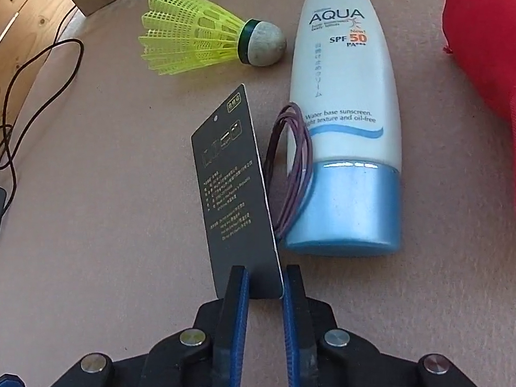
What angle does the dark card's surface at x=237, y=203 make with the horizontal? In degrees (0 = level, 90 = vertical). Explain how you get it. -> Normal (right, down, forward): (-0.76, -0.10, -0.64)
Up: (-0.43, -0.31, -0.85)
Result: 26°
